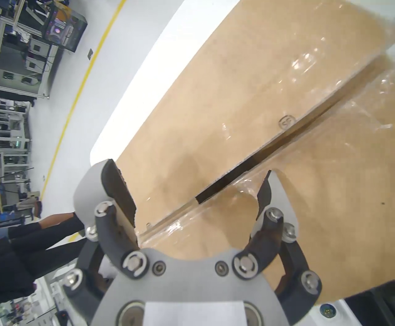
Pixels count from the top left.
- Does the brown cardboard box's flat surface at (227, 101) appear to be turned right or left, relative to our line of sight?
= Left.
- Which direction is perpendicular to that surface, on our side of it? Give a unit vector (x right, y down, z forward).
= (-0.51, 0.04, -0.86)
